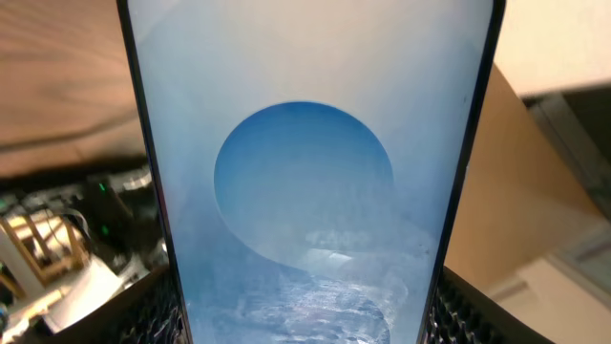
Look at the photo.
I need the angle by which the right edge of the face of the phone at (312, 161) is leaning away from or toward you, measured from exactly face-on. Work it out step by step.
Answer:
Normal (right, down, forward): (0.00, 0.36, -0.93)
Result: away by 1°
